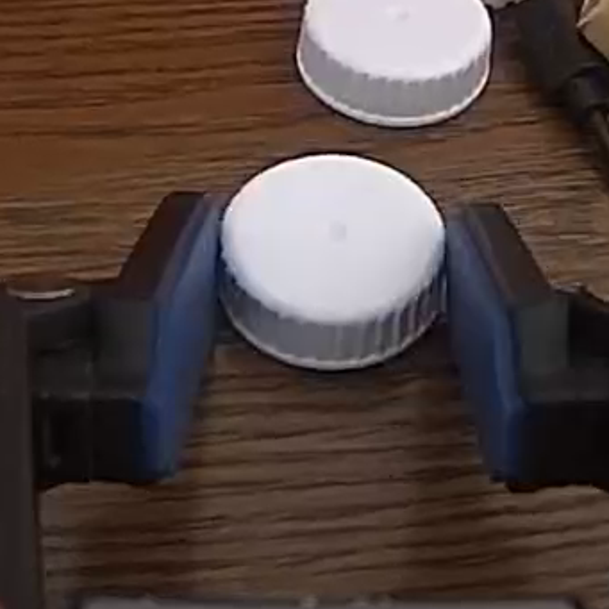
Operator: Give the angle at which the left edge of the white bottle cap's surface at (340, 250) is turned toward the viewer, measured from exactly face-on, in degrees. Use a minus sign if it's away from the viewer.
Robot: 5
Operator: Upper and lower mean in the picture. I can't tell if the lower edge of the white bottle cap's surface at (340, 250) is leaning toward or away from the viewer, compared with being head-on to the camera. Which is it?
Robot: toward
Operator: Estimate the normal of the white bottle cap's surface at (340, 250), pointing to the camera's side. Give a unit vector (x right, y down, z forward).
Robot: [0.06, -0.46, -0.89]
